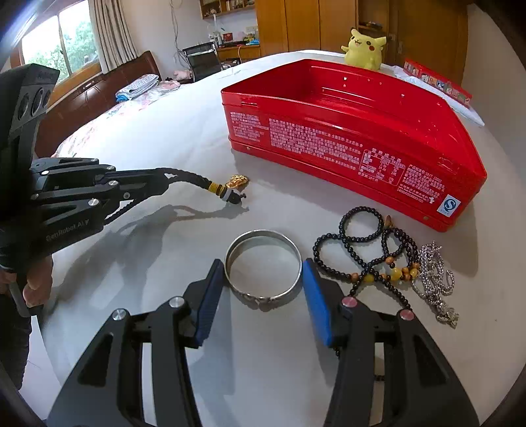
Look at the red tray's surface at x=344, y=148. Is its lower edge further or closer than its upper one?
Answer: Further
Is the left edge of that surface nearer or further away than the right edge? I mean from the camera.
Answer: Further away
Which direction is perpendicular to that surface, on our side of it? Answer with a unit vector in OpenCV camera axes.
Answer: [-0.54, 0.68, -0.50]
